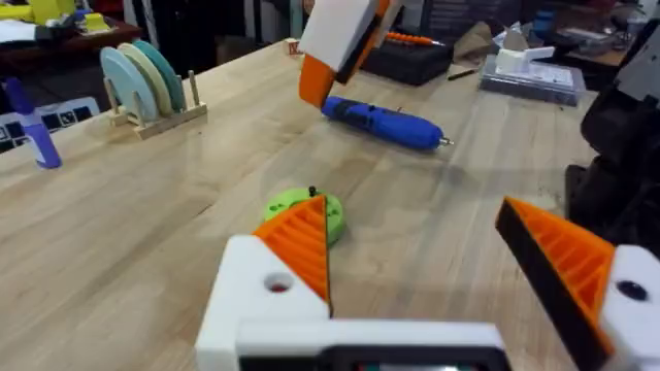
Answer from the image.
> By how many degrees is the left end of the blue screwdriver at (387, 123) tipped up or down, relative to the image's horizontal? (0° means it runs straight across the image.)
19° up
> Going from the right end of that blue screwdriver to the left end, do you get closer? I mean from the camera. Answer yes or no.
No
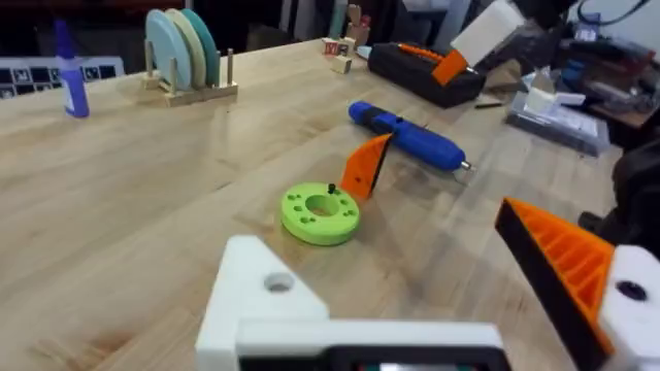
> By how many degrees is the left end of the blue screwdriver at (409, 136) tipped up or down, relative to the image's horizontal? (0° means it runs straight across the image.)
28° up
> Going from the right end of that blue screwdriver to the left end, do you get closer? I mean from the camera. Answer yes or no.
No
